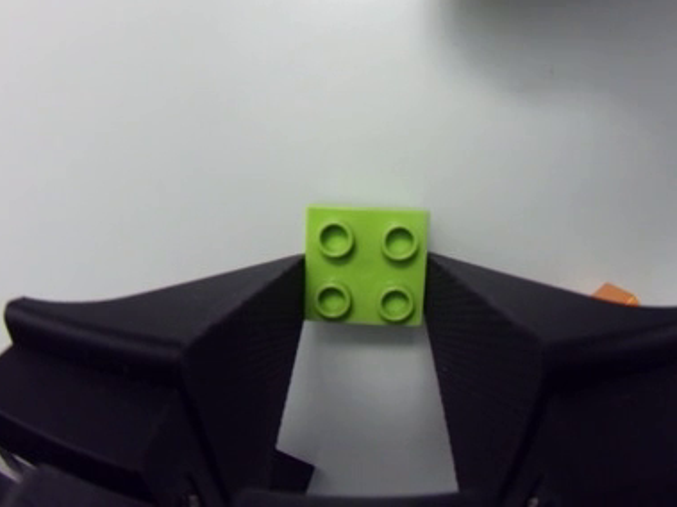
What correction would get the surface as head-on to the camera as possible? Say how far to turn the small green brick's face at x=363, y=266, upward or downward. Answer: turn it 14 degrees up
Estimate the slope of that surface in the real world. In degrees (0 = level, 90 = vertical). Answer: 4 degrees
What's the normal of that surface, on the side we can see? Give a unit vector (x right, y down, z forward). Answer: x=-0.08, y=0.20, z=-0.98
